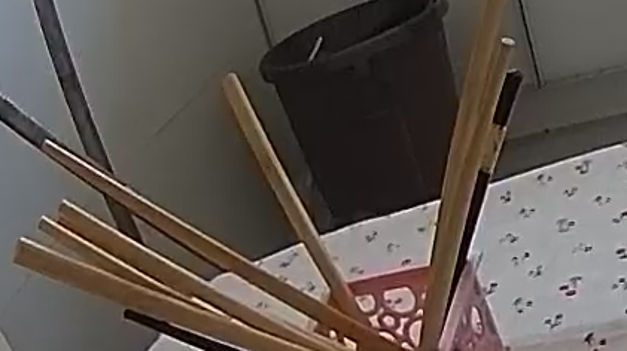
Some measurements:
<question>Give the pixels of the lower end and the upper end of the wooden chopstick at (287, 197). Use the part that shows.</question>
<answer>(356, 317) and (225, 73)</answer>
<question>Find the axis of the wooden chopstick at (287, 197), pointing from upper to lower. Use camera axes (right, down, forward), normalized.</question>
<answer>[0.49, 0.81, -0.31]</answer>
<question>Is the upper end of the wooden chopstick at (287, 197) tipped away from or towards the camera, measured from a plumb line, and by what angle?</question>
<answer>away by 38°</answer>
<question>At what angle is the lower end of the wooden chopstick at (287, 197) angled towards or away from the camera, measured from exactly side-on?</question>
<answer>towards by 19°</answer>
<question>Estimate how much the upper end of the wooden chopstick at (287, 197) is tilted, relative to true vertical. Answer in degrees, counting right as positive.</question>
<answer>-7</answer>
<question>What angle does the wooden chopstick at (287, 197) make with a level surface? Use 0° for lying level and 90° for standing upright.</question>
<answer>52°</answer>
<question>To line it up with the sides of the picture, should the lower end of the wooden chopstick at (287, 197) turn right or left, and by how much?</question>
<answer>turn it left by 28°</answer>
